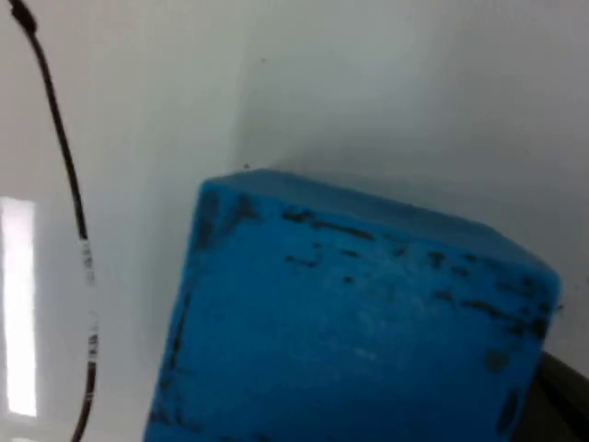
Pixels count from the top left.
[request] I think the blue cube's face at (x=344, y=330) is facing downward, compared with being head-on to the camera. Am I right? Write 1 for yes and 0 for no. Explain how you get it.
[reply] Normal (right, down, forward): [-0.14, 0.07, -0.99]
Result: 1
